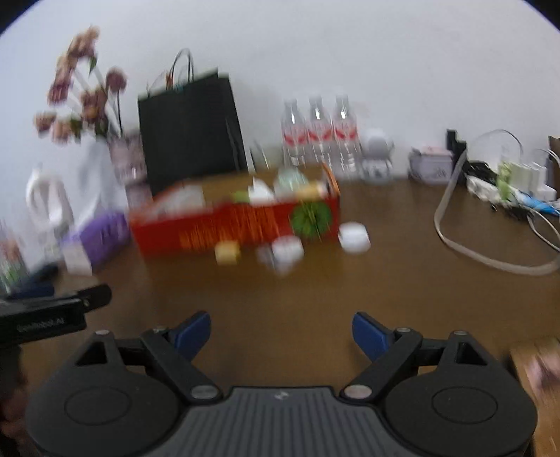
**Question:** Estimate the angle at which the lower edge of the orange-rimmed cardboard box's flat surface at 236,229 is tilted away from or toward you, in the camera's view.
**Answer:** Away from me by 28 degrees

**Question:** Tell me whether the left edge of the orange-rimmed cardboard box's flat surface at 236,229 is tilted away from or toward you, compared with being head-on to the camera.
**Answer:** Away from me

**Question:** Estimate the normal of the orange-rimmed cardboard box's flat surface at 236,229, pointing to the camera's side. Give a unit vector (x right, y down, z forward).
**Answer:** [-0.07, 0.46, -0.88]

